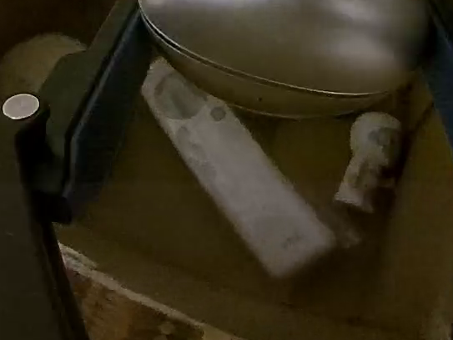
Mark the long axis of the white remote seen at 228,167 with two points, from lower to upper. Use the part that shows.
313,263 and 151,63

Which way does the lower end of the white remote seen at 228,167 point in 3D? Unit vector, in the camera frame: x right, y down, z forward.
(0.58, 0.77, -0.28)

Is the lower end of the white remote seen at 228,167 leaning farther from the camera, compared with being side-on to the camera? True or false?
False

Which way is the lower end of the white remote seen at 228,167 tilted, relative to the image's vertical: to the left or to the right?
Right

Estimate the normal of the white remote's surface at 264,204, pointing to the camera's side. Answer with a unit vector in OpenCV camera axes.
(-0.20, -0.25, -0.95)

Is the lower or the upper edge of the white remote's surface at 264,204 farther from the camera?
The upper edge

